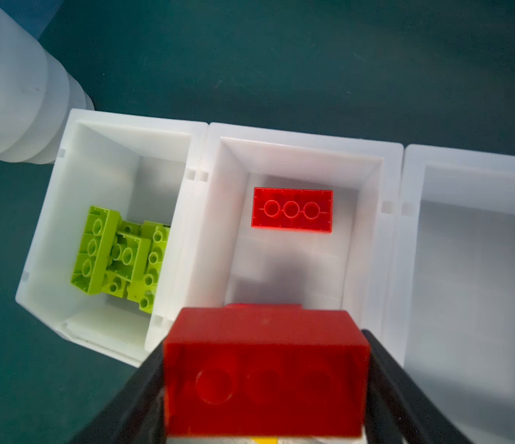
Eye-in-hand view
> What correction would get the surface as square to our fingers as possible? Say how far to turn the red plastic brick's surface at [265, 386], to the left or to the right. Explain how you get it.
Normal (right, down, forward): [0.02, 0.06, -1.00]
Fingers: [-0.01, -0.50, 0.86]
Result: turn it to the left by 1°
